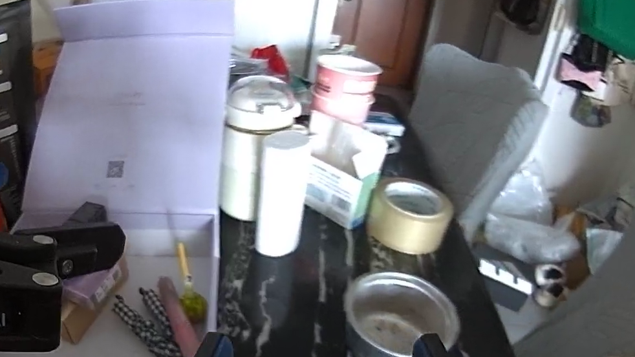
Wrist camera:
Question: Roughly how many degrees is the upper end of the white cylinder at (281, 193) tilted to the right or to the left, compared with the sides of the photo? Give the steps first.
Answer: Ends: upper (287, 129); lower (276, 257)
Result: 5° to the right.

